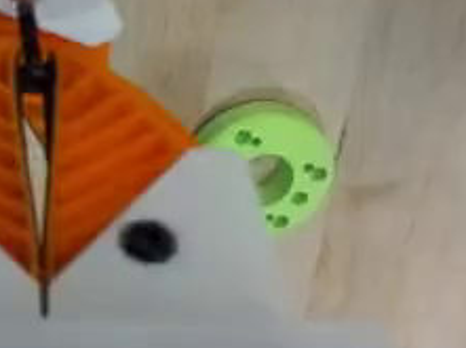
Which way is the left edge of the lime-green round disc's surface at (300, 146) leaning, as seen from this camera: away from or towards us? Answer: towards us
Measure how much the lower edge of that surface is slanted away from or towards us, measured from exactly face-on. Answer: away from us by 33°
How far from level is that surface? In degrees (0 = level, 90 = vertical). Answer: 1°
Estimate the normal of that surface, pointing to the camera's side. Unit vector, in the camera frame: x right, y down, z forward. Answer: x=0.33, y=0.54, z=-0.78
